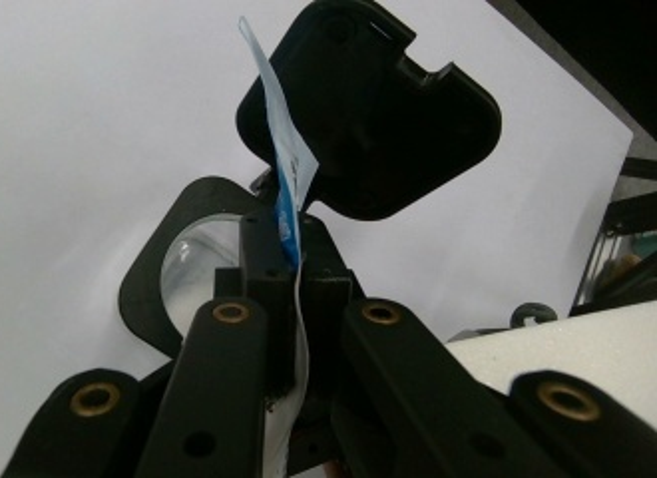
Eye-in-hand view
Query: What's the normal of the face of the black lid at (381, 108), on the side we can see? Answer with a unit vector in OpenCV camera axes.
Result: (-0.26, 0.69, -0.67)
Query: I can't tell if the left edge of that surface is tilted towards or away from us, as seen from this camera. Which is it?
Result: away from us
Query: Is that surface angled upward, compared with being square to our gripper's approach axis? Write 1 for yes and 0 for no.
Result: 0
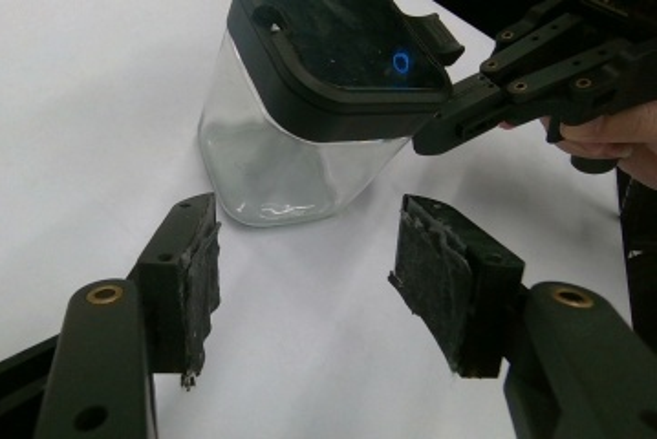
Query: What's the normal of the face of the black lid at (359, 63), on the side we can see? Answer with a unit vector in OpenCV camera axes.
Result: (0.43, -0.44, -0.79)
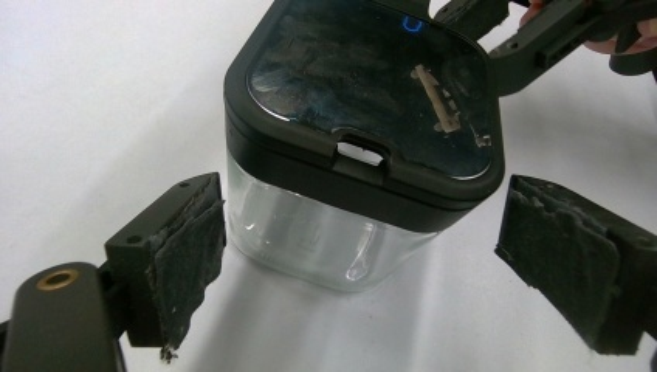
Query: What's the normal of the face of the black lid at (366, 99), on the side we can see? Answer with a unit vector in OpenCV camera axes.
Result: (0.22, -0.51, -0.83)
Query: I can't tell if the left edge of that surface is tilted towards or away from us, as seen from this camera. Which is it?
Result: towards us
